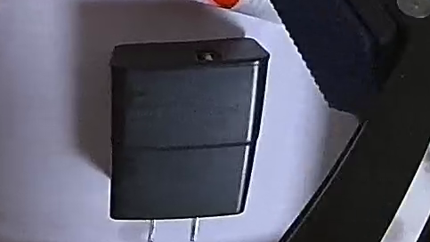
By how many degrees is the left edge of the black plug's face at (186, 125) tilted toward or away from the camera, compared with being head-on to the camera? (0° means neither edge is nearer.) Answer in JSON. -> {"direction": "toward", "degrees": 2}
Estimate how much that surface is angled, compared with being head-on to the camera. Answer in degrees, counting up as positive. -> -21
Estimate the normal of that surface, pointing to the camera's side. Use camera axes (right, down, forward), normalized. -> (0.09, 0.36, -0.93)
